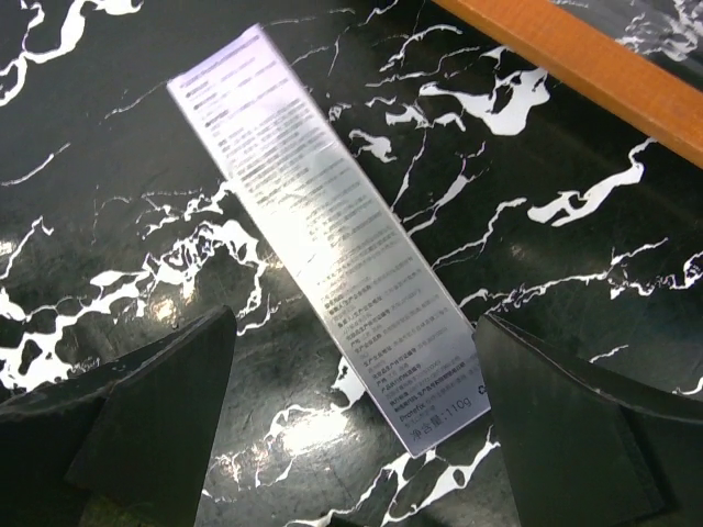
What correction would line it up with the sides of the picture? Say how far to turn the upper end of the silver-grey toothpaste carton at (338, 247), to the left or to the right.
turn it right by 34 degrees
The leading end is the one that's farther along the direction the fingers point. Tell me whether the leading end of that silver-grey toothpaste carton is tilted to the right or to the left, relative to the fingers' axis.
left
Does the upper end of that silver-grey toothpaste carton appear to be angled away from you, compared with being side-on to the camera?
yep
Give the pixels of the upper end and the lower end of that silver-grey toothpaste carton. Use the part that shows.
(207, 55) and (461, 429)
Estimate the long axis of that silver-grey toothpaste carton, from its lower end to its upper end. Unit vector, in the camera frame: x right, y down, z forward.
x=-0.56, y=-0.82, z=0.13
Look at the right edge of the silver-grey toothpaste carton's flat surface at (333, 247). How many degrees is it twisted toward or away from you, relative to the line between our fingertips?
toward by 5 degrees
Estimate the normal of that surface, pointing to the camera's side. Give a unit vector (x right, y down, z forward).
x=-0.10, y=-0.09, z=-0.99
